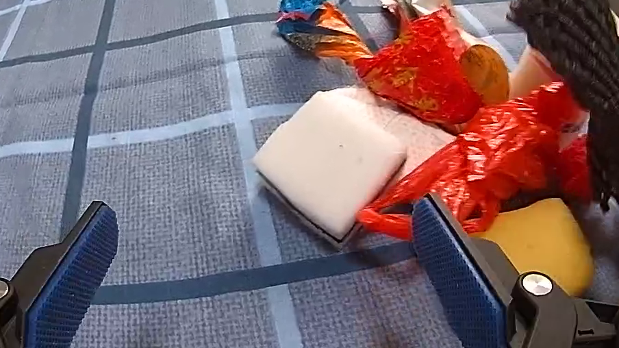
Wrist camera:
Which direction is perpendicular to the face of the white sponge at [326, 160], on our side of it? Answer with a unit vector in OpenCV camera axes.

(-0.09, -0.42, -0.90)

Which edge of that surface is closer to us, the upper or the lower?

lower

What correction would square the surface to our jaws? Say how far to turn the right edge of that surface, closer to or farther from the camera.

turn it 12 degrees farther from the camera

